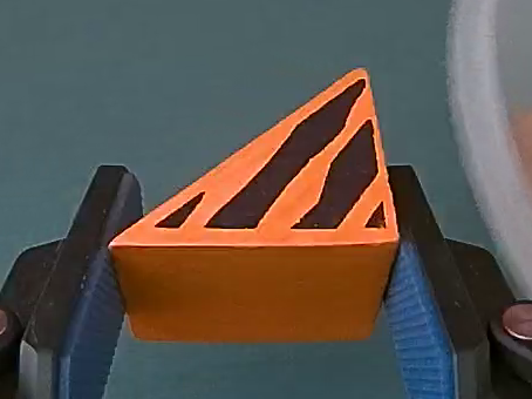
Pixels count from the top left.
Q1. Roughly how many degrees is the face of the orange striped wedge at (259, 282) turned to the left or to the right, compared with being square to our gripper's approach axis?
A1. right by 1°

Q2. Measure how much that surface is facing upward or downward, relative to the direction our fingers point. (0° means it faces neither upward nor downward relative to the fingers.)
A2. down by 15°

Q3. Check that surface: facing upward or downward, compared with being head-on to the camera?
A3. down

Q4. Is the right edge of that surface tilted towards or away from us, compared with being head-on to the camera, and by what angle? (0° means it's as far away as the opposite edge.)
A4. away by 2°

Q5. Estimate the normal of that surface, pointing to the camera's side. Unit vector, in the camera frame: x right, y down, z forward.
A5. [0.02, 0.73, -0.68]

